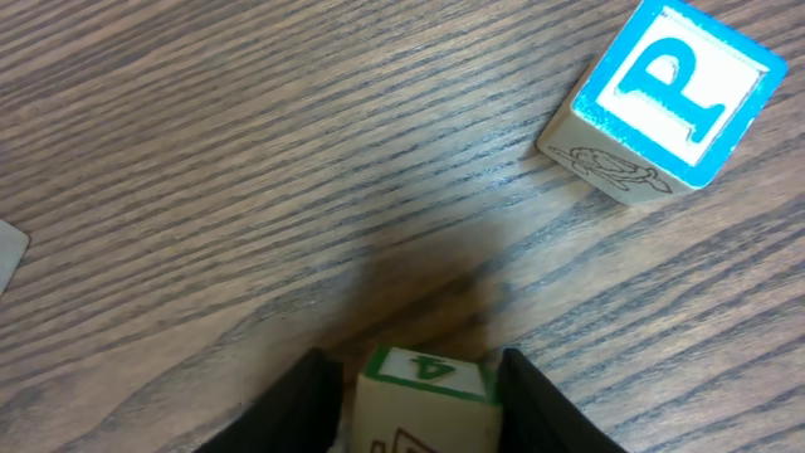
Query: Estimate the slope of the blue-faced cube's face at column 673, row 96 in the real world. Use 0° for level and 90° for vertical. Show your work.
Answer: Normal (right, down, forward): x=-0.12, y=-0.03, z=-0.99
Up: x=-0.11, y=-0.06, z=-0.99
Result: 2 degrees
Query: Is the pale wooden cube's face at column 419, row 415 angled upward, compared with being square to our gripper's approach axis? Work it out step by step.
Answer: Normal (right, down, forward): x=-0.10, y=-0.08, z=-0.99
Fingers: x=0.01, y=-0.44, z=0.90
Result: Yes
